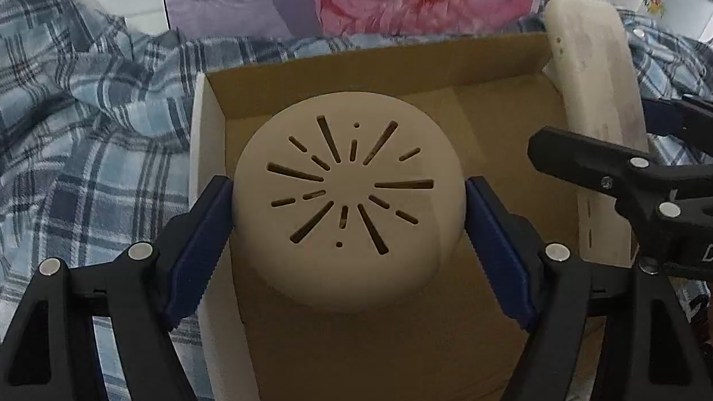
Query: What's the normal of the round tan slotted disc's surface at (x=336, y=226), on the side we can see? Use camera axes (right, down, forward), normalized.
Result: (0.01, -0.37, -0.93)
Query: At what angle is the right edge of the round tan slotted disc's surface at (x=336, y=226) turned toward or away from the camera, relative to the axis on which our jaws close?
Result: Toward the camera by 1 degree.
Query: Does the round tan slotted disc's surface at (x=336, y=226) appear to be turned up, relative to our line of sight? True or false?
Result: True.
